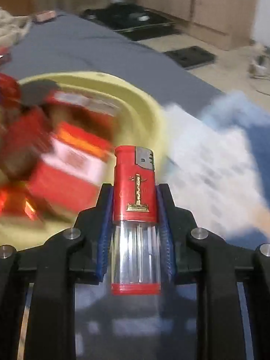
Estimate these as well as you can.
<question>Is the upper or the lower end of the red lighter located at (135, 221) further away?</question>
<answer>The upper end</answer>
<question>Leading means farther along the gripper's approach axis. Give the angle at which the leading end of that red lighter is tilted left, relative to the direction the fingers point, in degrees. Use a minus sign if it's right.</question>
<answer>3</answer>
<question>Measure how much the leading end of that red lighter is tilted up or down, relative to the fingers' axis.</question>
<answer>34° up</answer>
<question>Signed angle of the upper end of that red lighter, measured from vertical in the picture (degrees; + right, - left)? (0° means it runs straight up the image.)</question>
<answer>-2</answer>
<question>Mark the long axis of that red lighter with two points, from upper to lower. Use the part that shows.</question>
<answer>(132, 145) and (139, 295)</answer>
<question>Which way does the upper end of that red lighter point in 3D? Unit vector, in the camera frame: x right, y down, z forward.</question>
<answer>x=-0.04, y=-0.87, z=0.49</answer>
